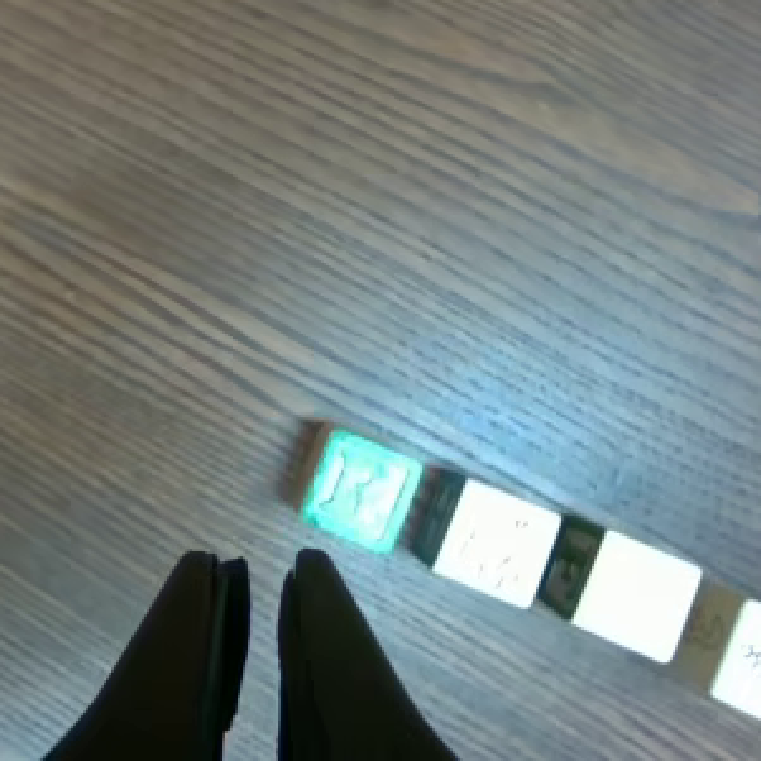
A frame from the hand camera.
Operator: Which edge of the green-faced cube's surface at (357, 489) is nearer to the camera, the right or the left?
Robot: left
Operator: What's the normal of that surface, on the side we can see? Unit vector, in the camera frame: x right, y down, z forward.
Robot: x=0.17, y=-0.02, z=-0.98
